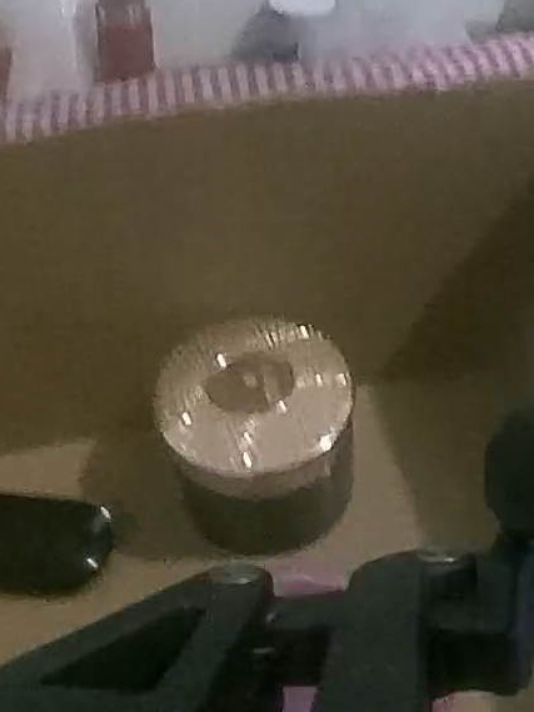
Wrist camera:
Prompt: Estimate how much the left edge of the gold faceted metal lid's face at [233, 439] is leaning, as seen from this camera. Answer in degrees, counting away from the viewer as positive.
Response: 7

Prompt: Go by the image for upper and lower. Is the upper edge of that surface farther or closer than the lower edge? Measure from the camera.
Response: farther

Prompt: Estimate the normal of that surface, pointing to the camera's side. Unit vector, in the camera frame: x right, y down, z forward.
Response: x=-0.06, y=-0.63, z=-0.77

